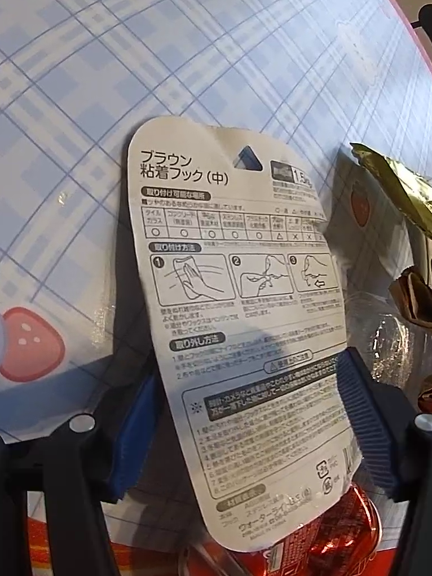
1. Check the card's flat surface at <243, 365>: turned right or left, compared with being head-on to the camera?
right
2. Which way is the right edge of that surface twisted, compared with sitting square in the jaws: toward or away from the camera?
away
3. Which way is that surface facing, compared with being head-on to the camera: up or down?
up
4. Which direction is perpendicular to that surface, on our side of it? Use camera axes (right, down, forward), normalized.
[0.52, -0.32, -0.79]
